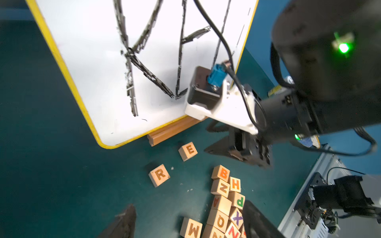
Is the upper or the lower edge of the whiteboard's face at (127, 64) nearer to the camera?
The upper edge
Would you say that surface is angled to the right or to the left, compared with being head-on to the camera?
To the right
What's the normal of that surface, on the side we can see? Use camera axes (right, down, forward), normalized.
(0.63, 0.53, -0.57)
